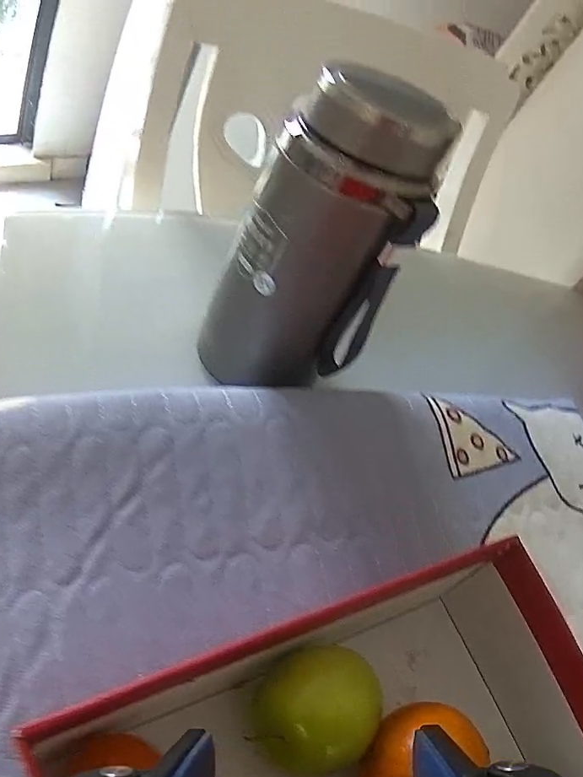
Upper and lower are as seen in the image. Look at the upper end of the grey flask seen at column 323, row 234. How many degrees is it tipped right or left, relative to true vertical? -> left by 2 deg
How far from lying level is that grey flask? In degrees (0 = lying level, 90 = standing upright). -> 85 deg
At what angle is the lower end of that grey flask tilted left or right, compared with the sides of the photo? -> left by 26 deg
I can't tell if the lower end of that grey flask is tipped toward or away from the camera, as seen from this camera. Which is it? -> away
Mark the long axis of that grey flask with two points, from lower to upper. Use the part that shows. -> column 250, row 396 and column 402, row 78
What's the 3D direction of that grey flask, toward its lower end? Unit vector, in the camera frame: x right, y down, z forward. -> x=-0.33, y=0.69, z=0.64
